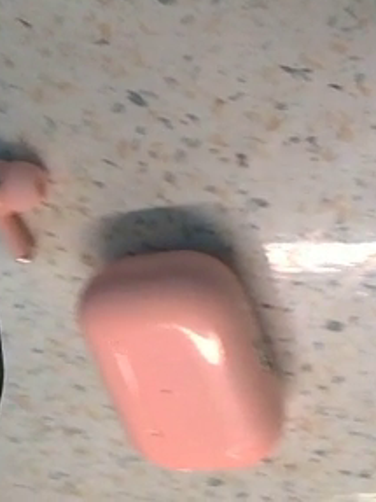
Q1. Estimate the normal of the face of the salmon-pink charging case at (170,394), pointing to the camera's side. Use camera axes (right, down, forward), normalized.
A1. (-0.31, 0.50, -0.81)

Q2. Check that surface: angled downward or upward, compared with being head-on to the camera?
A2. Down

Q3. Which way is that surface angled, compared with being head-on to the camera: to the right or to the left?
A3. Left

